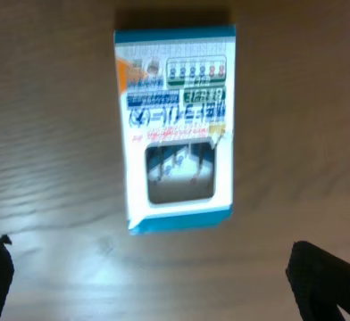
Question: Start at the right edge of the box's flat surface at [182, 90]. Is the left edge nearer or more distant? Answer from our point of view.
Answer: nearer

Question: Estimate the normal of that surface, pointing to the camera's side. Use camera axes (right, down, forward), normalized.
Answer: x=0.22, y=0.30, z=-0.93

